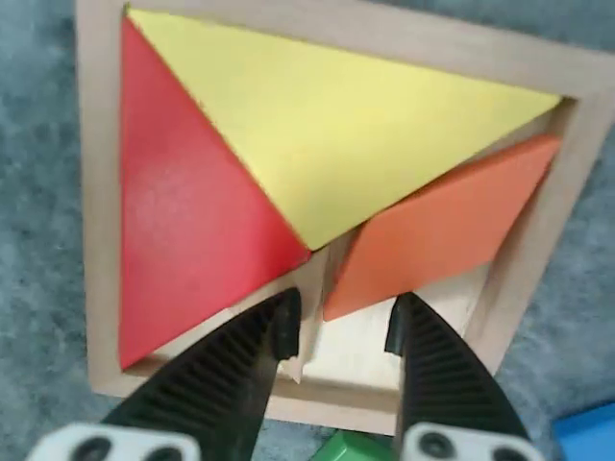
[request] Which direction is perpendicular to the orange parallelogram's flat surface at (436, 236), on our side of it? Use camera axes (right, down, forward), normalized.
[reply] x=-0.04, y=0.45, z=-0.89
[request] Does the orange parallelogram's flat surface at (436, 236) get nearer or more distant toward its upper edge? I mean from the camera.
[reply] Nearer.
